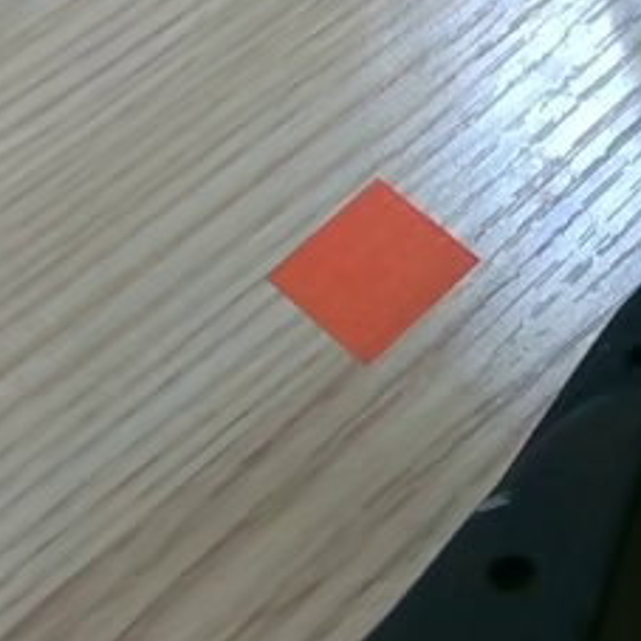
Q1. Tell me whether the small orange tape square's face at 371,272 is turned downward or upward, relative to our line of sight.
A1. Up.

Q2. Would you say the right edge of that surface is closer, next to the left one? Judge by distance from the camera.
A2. Yes.

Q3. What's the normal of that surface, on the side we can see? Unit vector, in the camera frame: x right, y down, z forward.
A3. (-0.31, -0.35, -0.88)

